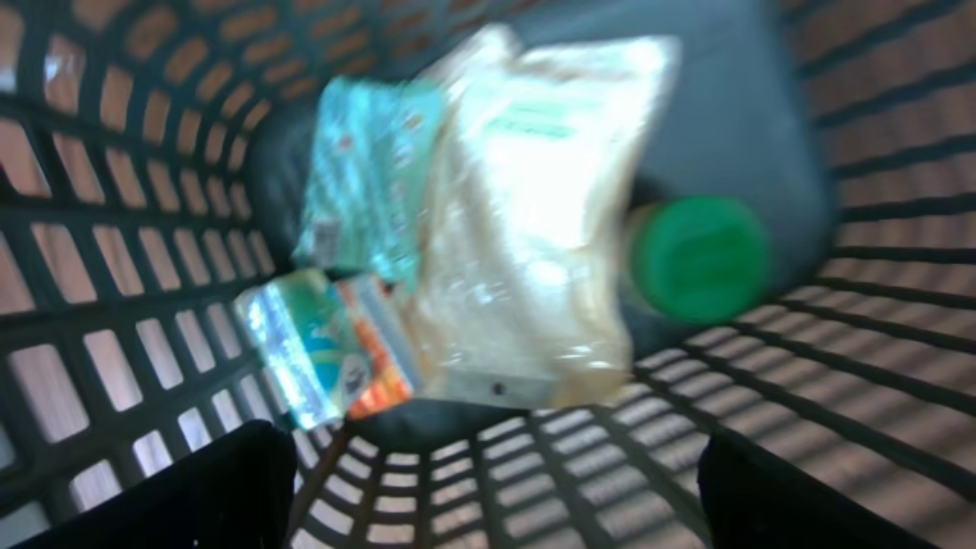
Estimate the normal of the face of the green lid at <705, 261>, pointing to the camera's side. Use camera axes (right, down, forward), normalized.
x=-0.02, y=0.10, z=-0.99
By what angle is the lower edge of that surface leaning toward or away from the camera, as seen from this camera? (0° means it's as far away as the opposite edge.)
away by 5°
